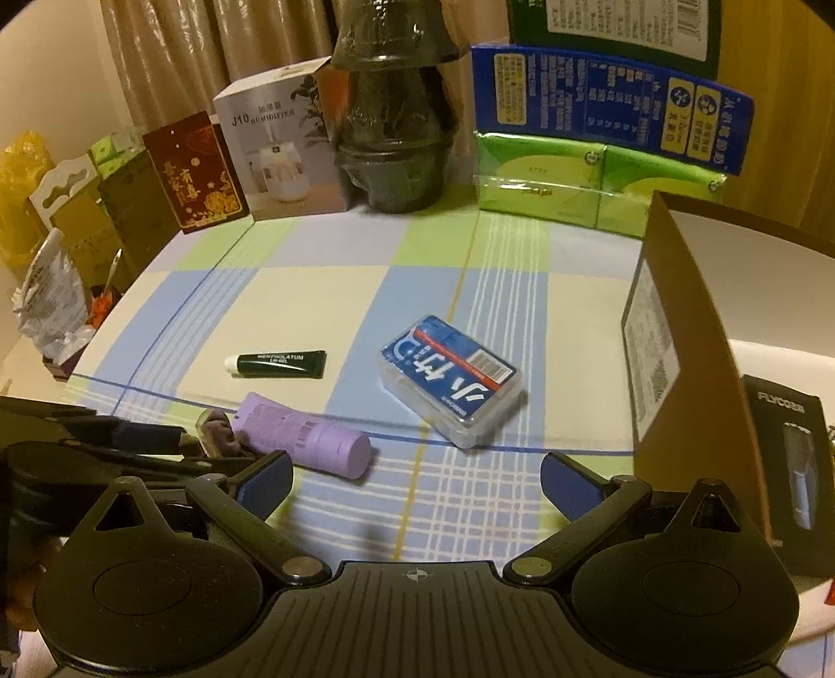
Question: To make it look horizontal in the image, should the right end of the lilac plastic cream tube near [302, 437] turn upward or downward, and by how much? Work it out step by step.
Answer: Ends: right [369, 462]; left [235, 410]
Result: turn it up by 21 deg

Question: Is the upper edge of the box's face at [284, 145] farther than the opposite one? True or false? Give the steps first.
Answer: Normal (right, down, forward): x=-0.12, y=0.72, z=-0.68
Result: false

